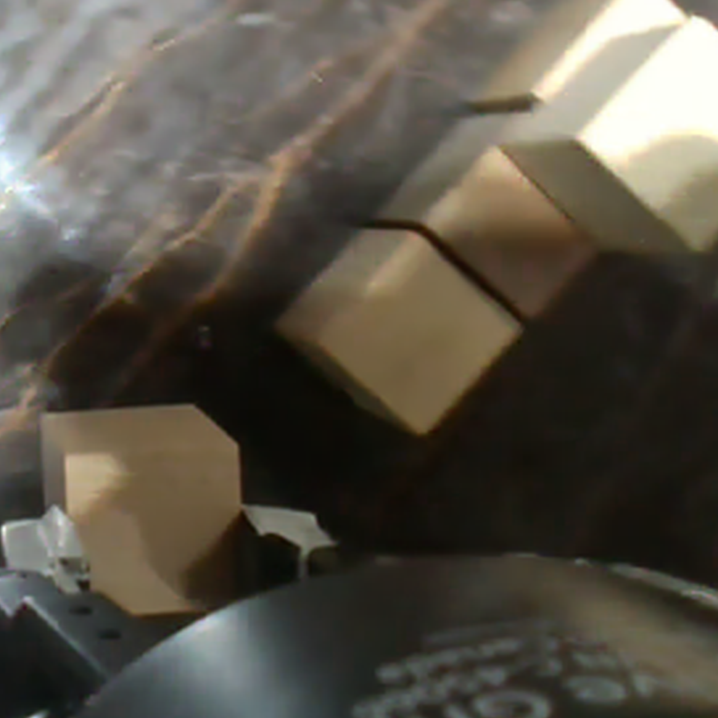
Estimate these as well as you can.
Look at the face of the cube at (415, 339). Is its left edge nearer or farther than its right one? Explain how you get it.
Normal (right, down, forward): x=0.30, y=0.11, z=-0.95
Result: nearer
